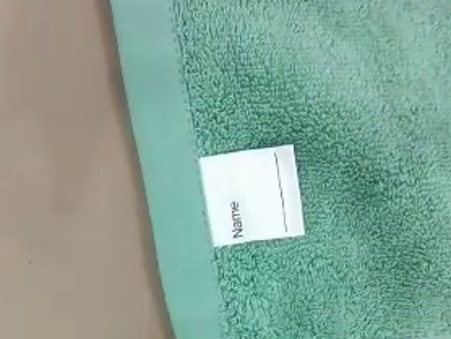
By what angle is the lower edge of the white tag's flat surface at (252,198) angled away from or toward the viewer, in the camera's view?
14 deg away from the viewer
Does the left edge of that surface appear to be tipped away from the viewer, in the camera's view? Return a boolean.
false
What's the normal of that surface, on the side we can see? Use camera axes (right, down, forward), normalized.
[0.12, 0.19, -0.98]
